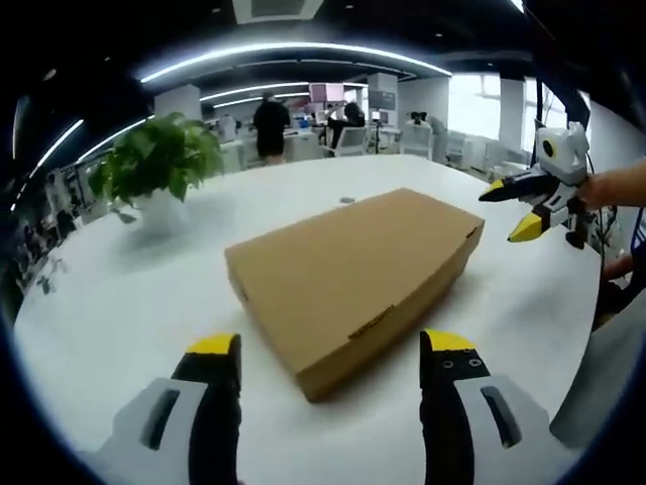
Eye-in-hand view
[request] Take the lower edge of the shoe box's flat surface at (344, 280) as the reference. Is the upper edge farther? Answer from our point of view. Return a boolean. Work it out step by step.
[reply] Normal (right, down, forward): [-0.05, -0.83, -0.55]
Result: true
